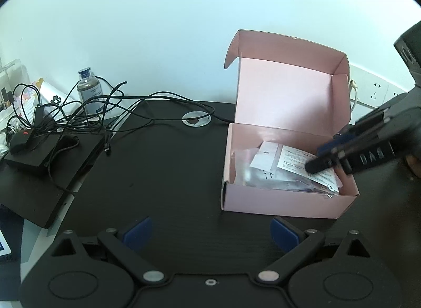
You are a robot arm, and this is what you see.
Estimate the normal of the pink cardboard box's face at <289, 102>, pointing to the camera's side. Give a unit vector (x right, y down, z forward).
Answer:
(-0.11, 0.02, -0.99)
